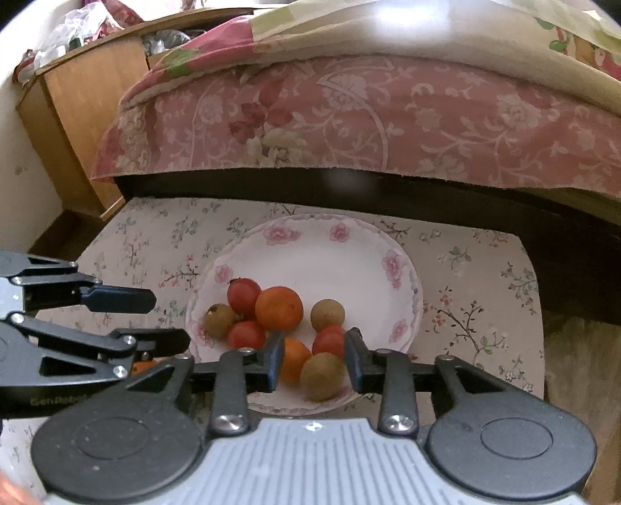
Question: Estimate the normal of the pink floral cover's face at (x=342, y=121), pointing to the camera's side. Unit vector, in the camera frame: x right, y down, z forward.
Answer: [-0.40, 0.41, -0.82]

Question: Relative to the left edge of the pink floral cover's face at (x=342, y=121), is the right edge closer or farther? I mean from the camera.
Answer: closer

